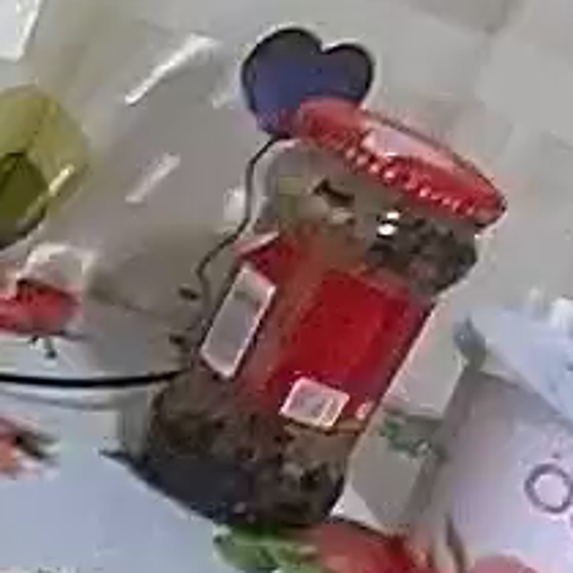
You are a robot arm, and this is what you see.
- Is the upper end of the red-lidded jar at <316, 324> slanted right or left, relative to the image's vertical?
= right
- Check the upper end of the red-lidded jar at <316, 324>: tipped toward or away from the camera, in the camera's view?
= toward the camera
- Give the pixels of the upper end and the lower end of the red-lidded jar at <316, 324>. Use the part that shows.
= <416, 131> and <218, 520>
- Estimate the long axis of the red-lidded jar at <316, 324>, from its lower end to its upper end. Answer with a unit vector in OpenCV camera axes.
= [0.41, -0.87, -0.27]
